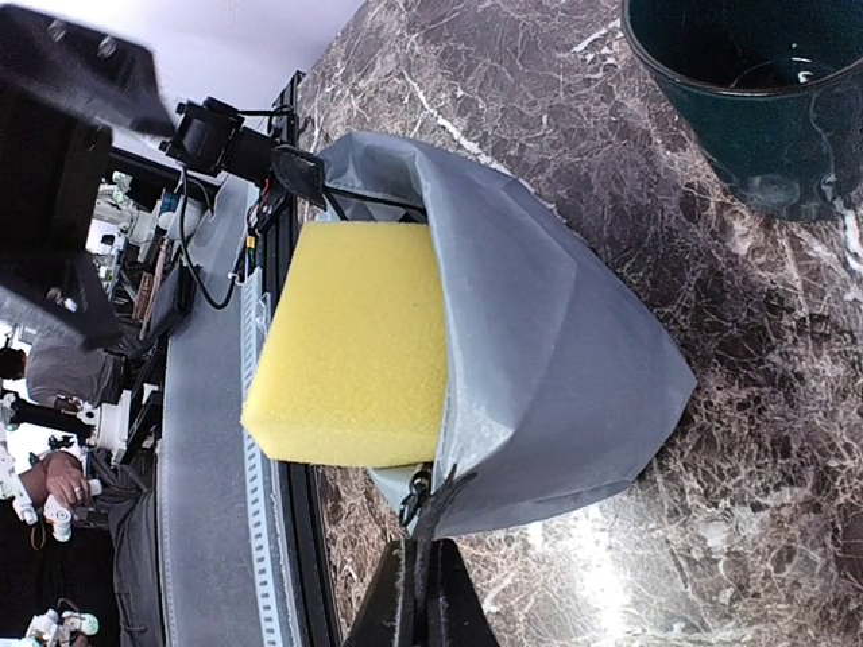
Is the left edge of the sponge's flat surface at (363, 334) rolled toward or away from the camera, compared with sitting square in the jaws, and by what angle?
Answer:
1° away
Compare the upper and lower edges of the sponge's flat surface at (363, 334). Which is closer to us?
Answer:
lower
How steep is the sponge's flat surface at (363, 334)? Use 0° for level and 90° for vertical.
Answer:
47°
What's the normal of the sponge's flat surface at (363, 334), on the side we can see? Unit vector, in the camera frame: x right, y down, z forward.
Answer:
(0.00, -0.59, -0.81)
